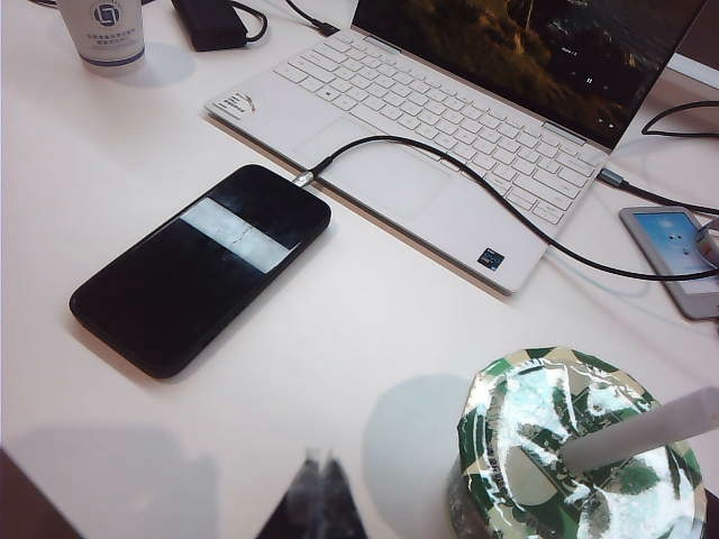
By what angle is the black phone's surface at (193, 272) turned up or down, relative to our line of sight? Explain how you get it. Normal (right, down, forward): x=0.11, y=-0.61, z=-0.79
Result: Up by 37°
